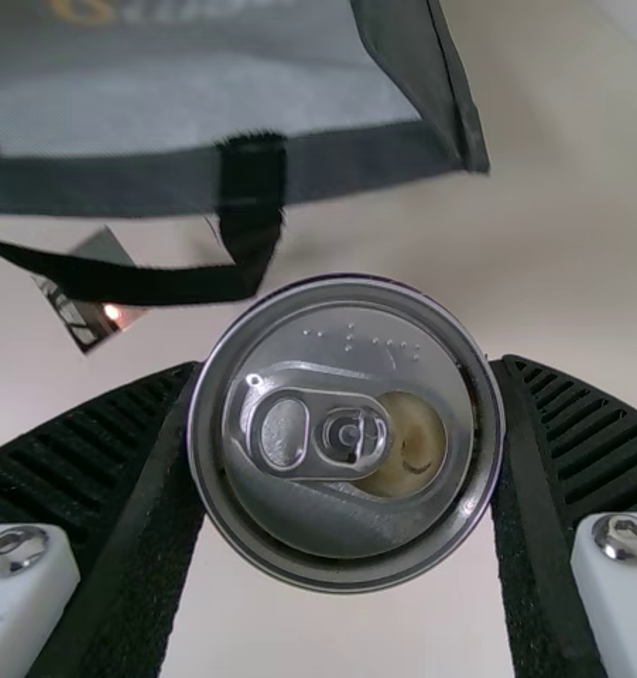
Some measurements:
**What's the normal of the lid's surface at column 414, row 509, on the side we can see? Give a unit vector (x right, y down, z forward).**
(-0.12, -0.12, -0.99)

